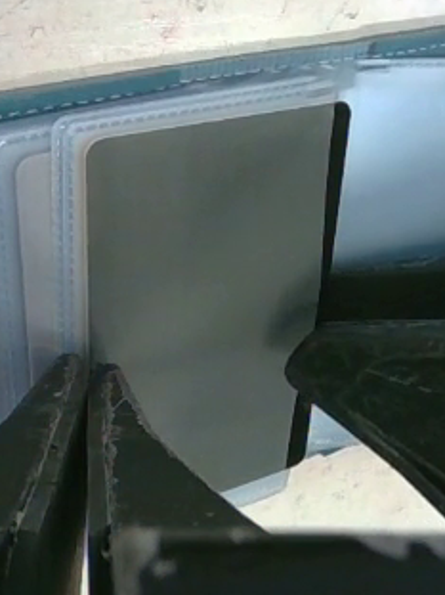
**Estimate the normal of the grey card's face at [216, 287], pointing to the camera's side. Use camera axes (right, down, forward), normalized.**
[0.52, 0.44, -0.73]

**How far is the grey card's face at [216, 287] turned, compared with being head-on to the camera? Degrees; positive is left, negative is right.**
-35

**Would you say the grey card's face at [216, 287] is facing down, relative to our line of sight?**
Yes

